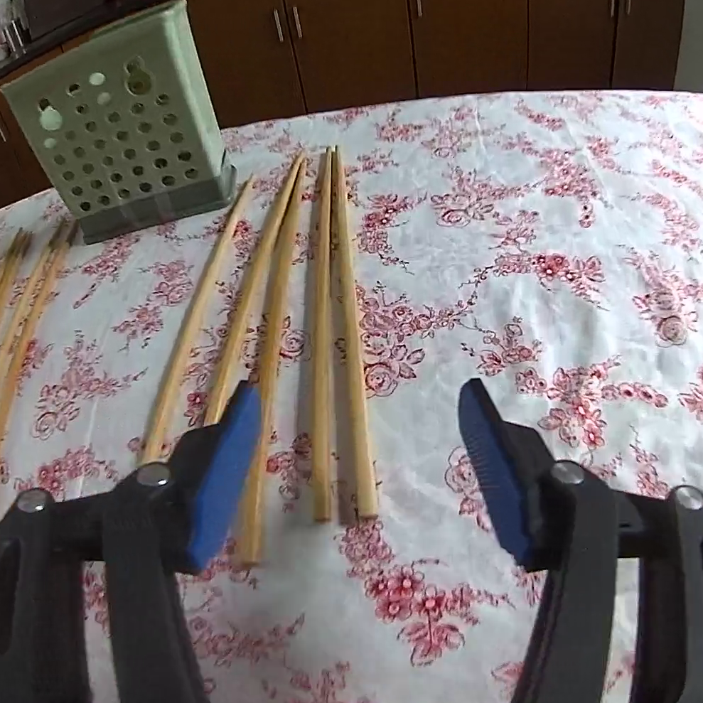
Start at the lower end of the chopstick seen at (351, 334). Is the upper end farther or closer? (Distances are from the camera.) farther
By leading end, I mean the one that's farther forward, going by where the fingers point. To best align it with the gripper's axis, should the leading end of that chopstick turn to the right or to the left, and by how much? turn it 5° to the right
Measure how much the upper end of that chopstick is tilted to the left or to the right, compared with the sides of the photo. 5° to the left
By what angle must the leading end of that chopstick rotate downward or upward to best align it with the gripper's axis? turn it 30° downward
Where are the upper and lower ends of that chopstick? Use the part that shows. (337, 148) and (368, 518)
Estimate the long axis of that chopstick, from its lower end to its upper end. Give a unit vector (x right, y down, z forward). [-0.06, -0.81, 0.59]
